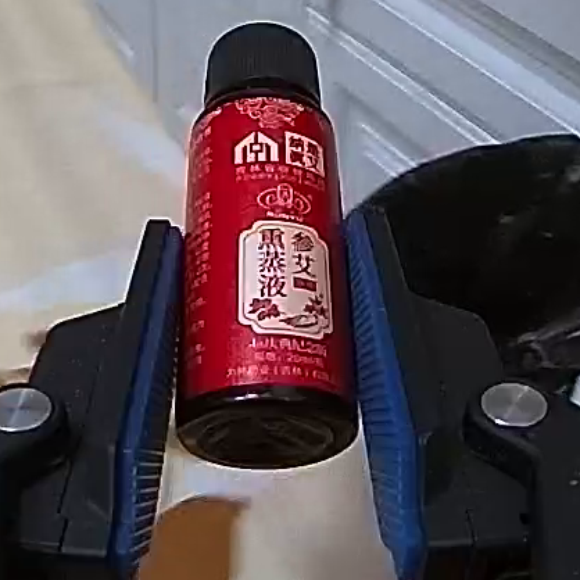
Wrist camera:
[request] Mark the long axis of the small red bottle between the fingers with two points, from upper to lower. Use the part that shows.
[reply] <258, 24> and <270, 467>
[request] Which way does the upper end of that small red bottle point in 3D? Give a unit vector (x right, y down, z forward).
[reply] [-0.04, -0.87, 0.50]
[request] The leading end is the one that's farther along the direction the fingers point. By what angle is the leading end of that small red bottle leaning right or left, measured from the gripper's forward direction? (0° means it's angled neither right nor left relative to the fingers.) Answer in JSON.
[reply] {"direction": "left", "degrees": 1}
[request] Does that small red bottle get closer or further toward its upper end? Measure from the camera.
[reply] Further
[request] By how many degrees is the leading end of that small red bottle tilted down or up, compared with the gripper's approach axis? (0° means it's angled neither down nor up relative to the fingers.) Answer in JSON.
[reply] {"direction": "up", "degrees": 27}
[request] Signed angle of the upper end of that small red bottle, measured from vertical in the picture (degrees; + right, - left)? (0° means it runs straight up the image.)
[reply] -2
